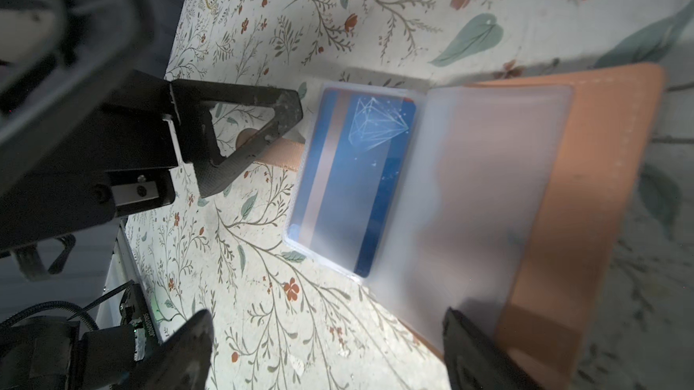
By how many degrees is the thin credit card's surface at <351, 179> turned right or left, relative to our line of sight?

left by 27°

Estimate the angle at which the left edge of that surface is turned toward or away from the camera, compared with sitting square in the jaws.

away from the camera by 32°

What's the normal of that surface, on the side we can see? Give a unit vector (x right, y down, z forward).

x=-0.46, y=-0.08, z=-0.88

